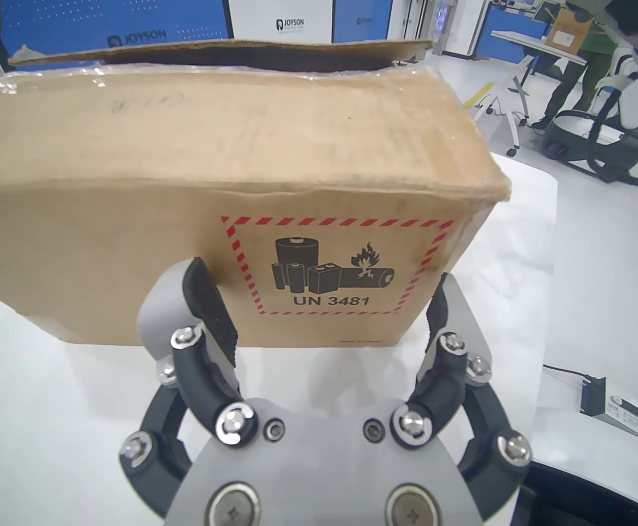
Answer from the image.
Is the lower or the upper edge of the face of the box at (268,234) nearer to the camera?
upper
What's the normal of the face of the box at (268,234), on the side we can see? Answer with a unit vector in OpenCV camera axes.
(0.01, 0.76, -0.65)
